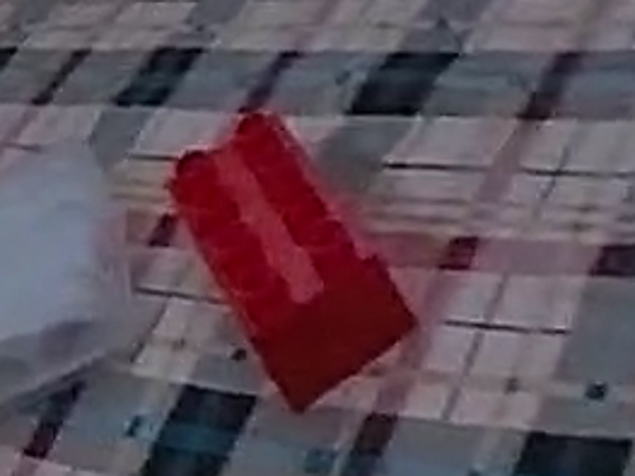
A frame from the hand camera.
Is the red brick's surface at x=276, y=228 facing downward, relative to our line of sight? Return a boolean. false
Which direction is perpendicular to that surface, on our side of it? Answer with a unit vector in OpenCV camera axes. (-0.42, -0.68, -0.60)
